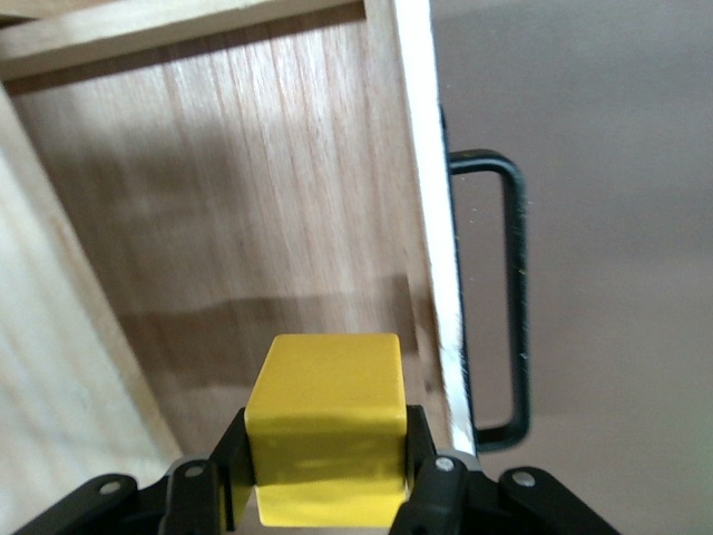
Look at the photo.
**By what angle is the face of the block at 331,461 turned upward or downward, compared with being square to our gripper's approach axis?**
Downward by 11 deg.

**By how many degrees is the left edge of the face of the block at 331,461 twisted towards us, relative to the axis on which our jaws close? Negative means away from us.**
-2

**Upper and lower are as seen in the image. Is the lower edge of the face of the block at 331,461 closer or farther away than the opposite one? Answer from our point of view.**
Farther away.

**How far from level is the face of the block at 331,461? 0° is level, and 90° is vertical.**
9 deg.

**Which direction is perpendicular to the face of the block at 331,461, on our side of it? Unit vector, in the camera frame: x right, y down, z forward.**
[-0.03, 0.30, -0.95]

